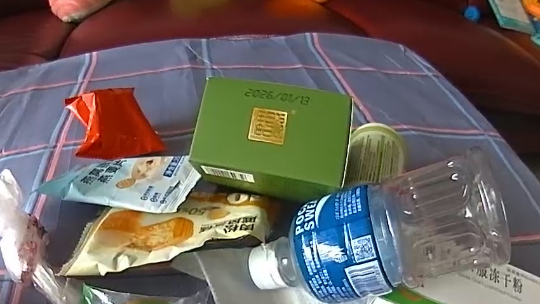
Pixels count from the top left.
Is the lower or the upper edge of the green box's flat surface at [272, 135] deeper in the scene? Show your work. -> Normal (right, down, forward): [-0.09, -0.33, -0.94]
Result: The upper edge.
